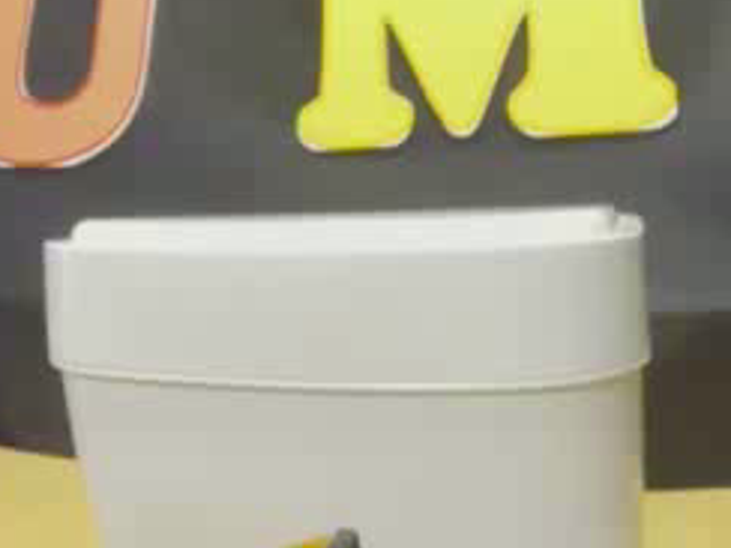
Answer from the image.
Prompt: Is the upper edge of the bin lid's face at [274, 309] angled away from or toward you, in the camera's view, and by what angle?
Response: 7 degrees toward.

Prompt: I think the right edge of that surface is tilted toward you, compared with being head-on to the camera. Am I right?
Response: Yep.

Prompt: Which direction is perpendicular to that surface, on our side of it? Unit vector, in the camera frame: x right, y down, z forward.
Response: x=-0.24, y=0.07, z=-0.97

